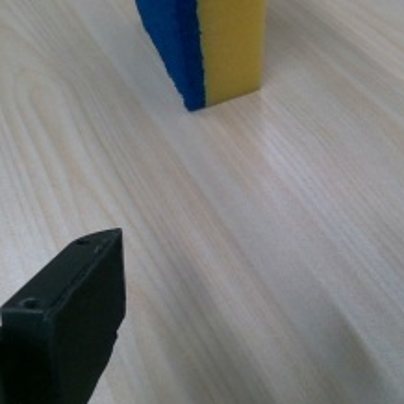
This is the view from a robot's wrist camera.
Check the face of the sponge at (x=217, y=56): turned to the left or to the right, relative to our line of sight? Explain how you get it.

Normal (right, down, forward): [0.36, 0.79, -0.49]
Result: To the right

